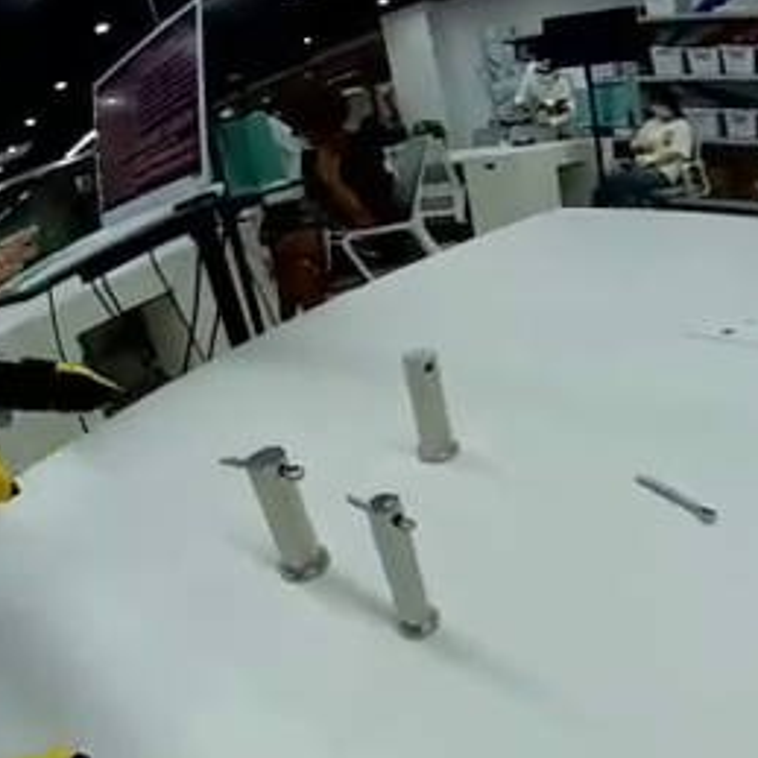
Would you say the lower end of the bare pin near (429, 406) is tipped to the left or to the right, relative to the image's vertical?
to the right
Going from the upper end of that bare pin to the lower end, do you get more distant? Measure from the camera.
yes
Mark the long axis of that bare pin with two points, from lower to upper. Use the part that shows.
(440, 462) and (418, 349)
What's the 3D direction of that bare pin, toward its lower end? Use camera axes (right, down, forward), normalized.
[0.21, 0.91, 0.36]
